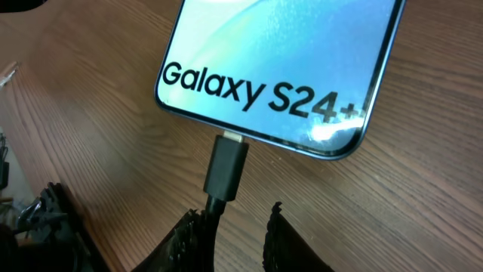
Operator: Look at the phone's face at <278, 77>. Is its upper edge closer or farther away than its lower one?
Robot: farther away
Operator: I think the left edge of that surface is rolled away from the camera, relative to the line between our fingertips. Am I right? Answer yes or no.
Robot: yes
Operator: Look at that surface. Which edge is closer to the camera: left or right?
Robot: right
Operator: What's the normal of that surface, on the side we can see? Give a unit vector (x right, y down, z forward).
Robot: x=-0.34, y=-0.16, z=-0.93
